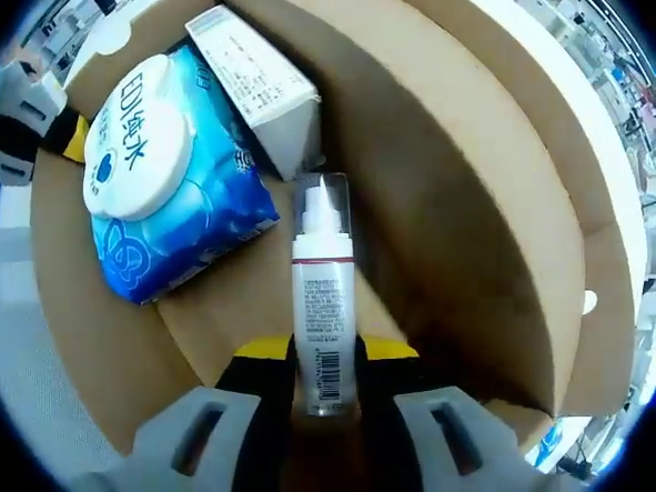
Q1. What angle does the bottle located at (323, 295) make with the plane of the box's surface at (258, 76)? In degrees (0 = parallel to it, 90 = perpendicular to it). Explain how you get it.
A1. Ends: lower (331, 415); upper (315, 173)
Axis, upper to lower (right, down, forward): x=0.07, y=0.99, z=-0.13
Other normal: x=-0.03, y=-0.03, z=-1.00
Result: 6 degrees

